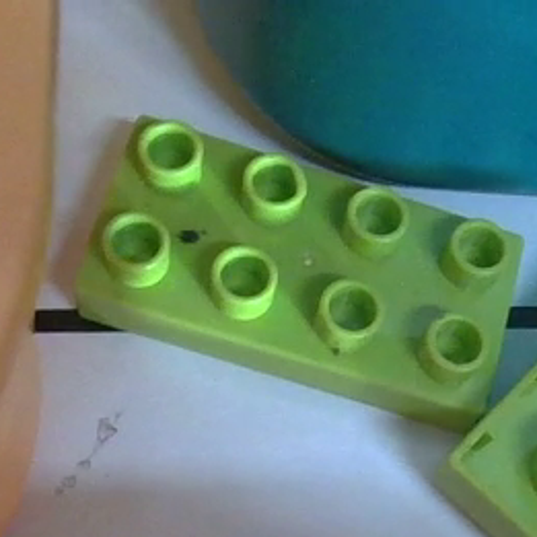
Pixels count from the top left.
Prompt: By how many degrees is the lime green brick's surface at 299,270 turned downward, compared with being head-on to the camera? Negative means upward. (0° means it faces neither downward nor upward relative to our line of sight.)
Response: -25

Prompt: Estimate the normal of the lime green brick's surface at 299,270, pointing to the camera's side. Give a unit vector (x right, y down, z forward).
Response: (0.10, -0.42, -0.90)

